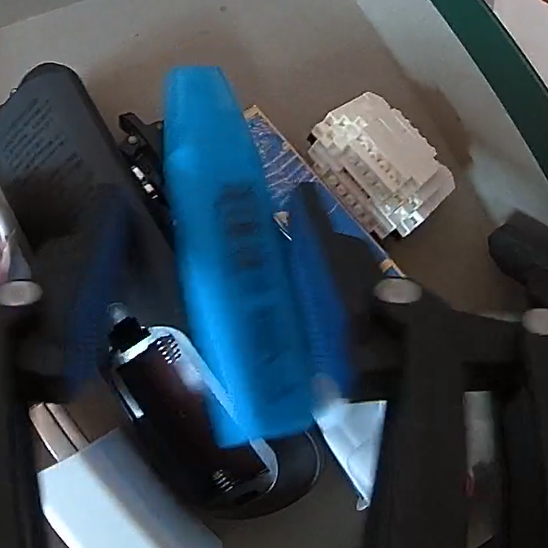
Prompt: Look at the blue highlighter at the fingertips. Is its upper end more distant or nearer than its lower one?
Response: more distant

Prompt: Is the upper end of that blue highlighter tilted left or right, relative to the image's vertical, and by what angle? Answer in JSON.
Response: {"direction": "left", "degrees": 14}

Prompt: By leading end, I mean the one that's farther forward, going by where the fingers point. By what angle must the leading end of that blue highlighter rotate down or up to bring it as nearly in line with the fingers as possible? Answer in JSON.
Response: {"turn": "down", "degrees": 31}

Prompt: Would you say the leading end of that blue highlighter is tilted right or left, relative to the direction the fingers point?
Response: left

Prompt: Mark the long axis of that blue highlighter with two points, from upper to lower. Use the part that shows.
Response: (186, 66) and (276, 438)

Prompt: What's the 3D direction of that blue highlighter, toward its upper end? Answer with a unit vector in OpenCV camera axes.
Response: [-0.26, -0.92, 0.30]

